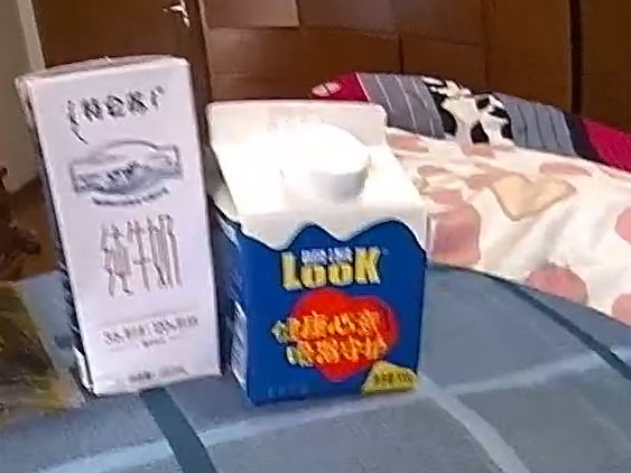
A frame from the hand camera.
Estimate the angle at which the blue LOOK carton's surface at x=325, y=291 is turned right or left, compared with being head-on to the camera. right by 23 deg
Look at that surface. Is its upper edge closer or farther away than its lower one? closer
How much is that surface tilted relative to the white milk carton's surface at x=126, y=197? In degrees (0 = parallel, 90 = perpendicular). 4 deg
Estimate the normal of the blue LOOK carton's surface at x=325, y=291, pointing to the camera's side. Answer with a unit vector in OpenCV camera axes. (0.37, 0.23, -0.90)
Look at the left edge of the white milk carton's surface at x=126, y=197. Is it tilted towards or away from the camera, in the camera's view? towards
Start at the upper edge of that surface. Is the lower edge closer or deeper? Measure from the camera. deeper
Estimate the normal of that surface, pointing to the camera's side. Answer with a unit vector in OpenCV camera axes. (0.41, 0.28, -0.87)
